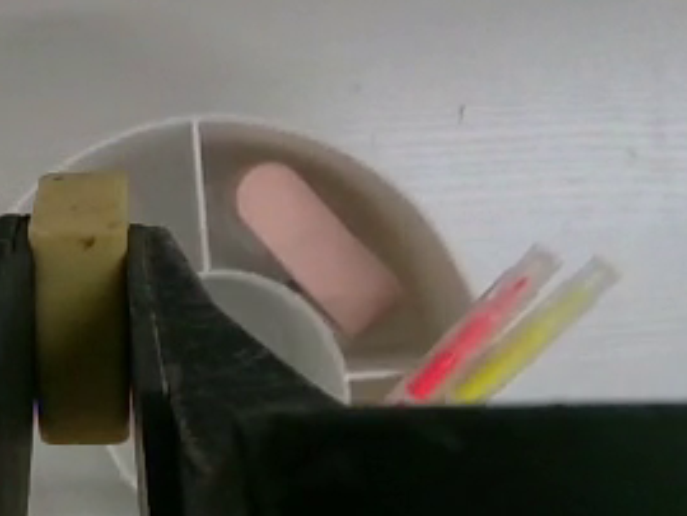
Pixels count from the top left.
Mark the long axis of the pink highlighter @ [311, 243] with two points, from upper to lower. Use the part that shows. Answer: [244, 174] and [380, 315]
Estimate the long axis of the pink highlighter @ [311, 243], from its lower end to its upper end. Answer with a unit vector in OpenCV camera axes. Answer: x=-0.66, y=-0.69, z=-0.29
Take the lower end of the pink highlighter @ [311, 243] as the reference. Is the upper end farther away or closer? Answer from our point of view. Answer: Closer
